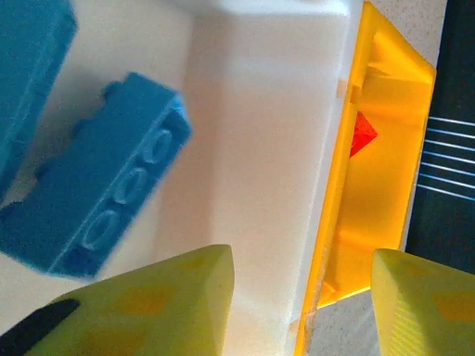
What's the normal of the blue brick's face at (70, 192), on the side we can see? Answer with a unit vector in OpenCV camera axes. x=-0.06, y=-0.22, z=-0.97
